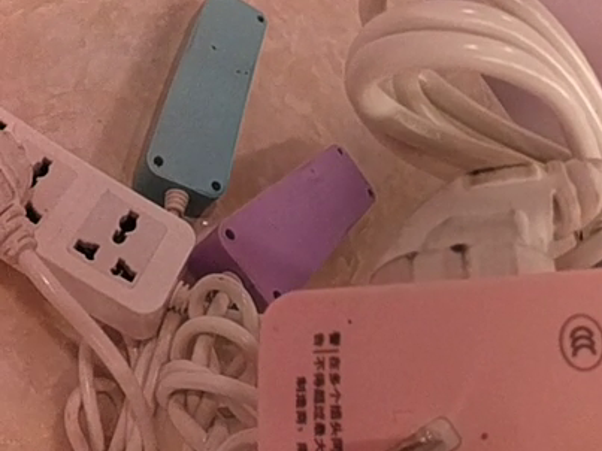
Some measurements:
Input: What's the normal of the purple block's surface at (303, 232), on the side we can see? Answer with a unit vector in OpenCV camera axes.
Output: x=0.59, y=-0.36, z=-0.72
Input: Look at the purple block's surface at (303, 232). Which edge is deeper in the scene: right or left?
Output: The right edge.
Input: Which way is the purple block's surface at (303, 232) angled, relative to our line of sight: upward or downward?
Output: Upward.
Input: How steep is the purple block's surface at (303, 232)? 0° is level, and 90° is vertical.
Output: 3 degrees.
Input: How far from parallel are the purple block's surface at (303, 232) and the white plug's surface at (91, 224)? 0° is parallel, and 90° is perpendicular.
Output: 7 degrees.
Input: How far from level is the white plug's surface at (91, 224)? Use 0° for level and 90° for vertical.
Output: 5 degrees.
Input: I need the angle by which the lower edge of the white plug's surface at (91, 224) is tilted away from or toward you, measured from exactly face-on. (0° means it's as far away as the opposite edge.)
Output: Toward me by 25 degrees.
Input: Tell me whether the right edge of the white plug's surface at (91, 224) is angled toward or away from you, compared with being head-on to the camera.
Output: Away from me.
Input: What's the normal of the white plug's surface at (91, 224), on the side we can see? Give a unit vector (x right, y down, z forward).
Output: x=0.49, y=-0.42, z=-0.77
